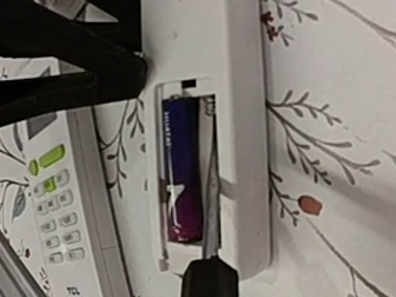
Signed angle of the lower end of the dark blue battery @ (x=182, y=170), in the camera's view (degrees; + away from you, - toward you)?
5
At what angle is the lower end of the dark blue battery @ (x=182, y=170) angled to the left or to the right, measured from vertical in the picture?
3° to the right
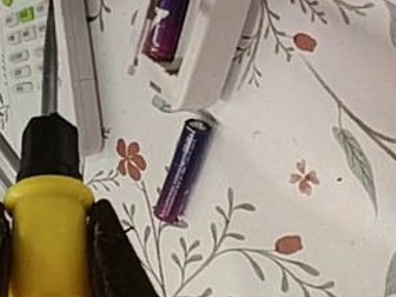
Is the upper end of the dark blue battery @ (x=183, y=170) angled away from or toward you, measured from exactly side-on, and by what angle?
29° toward me
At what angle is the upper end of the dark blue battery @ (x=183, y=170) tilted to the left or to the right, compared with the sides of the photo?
19° to the right
